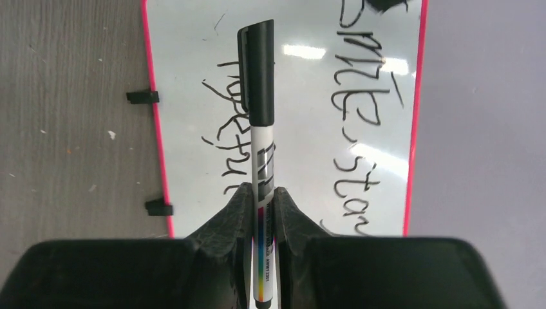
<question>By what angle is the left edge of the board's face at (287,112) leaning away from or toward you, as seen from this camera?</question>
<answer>2 degrees away.</answer>
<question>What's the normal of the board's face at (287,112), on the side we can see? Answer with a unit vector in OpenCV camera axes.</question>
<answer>(-0.08, 0.23, -0.97)</answer>
